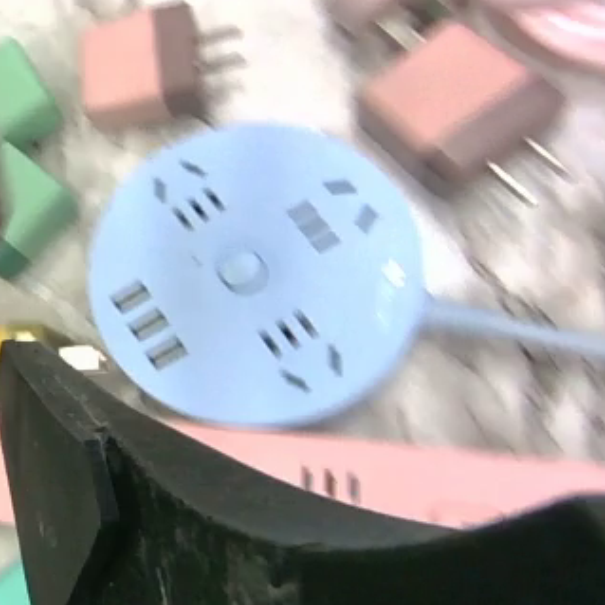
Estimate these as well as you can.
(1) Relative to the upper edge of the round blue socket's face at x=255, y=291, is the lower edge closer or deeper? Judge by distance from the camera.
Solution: Closer
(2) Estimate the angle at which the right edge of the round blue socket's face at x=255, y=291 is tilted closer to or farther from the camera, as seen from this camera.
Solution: Closer to the camera by 5°
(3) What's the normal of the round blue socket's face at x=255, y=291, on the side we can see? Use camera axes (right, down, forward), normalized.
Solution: (-0.04, -0.19, -0.98)
